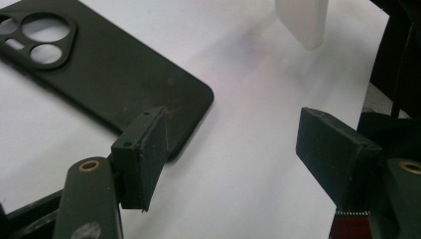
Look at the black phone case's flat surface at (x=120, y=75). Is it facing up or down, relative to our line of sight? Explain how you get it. Normal (right, down, forward): x=0.33, y=-0.43, z=-0.84
Result: up
